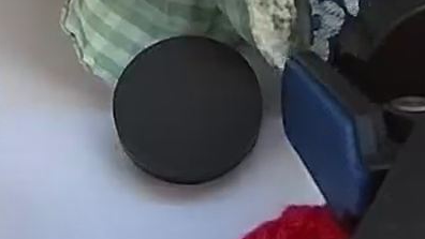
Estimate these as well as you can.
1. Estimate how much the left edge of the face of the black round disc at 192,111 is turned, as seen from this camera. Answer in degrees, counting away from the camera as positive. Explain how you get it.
Normal (right, down, forward): (-0.03, -0.27, -0.96)
Result: 3
